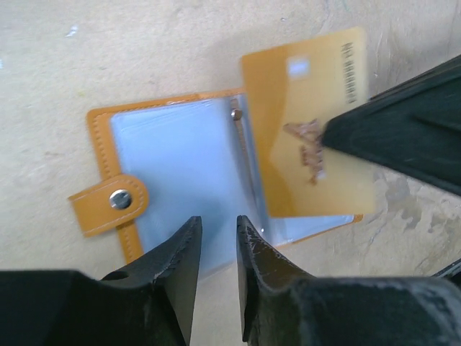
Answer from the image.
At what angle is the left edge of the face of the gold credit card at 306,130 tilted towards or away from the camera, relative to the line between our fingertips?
away by 19 deg
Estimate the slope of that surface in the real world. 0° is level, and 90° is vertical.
38 deg
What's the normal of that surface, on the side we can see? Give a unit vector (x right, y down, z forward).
(-0.32, 0.26, -0.91)
